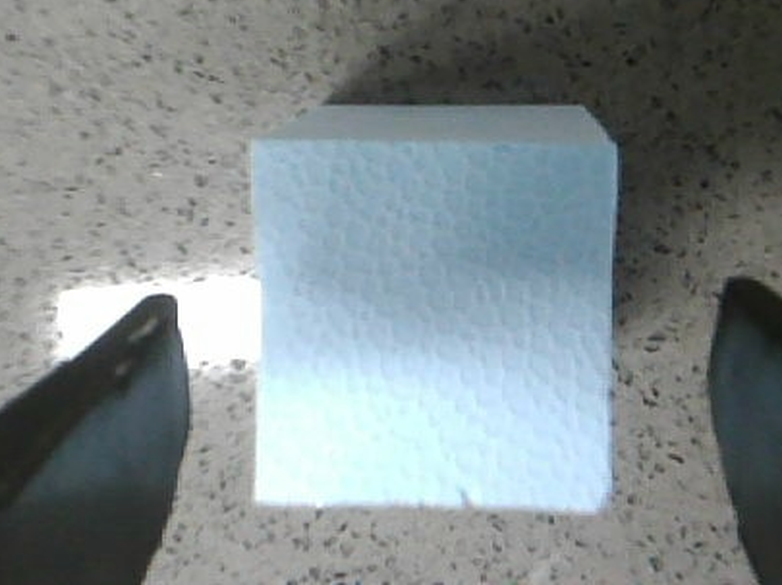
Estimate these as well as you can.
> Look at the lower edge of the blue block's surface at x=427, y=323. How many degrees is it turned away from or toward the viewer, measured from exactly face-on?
15 degrees away.
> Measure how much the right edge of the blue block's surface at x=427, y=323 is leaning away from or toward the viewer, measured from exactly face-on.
4 degrees toward.
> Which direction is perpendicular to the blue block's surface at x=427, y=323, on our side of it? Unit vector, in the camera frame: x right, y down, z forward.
x=-0.11, y=0.23, z=-0.97
